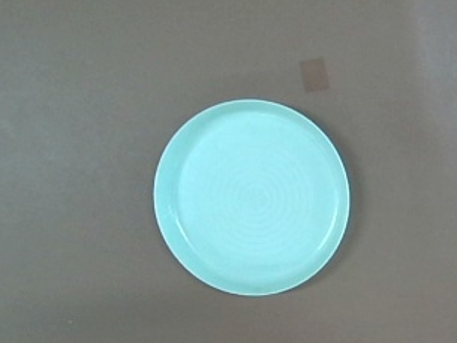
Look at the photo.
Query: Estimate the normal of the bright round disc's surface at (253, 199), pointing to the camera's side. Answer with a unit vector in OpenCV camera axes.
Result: (-0.23, 0.01, -0.97)
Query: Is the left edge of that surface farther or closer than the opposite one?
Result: Farther
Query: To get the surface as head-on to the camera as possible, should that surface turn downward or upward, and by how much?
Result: Turn it 3 degrees up
